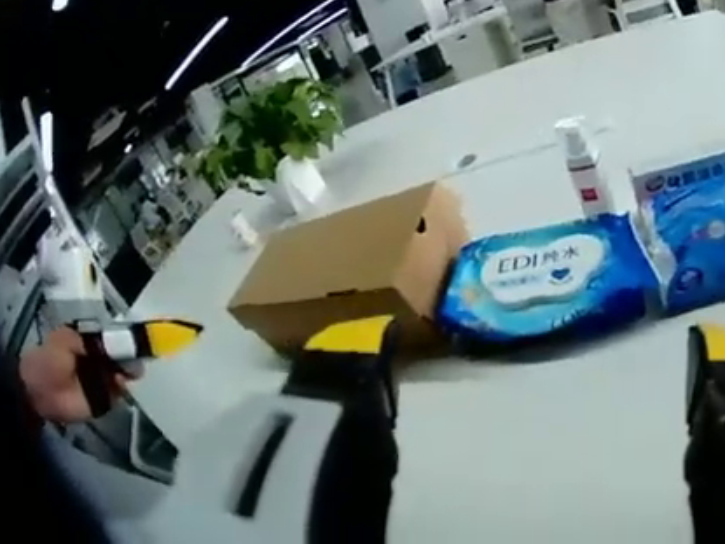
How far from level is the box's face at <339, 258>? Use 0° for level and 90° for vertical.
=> 2°
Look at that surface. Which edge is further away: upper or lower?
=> upper
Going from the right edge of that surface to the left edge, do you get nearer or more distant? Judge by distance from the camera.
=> more distant
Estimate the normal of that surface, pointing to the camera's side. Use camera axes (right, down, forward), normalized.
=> [-0.56, -0.66, -0.50]
